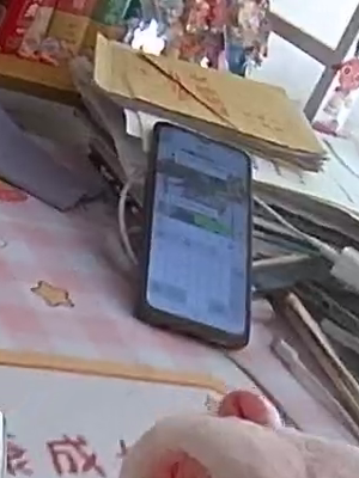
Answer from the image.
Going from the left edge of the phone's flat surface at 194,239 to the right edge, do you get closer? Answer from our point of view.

Nope

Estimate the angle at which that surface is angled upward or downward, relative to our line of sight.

Up by 35°

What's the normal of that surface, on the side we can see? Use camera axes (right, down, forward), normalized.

[0.42, -0.51, -0.75]

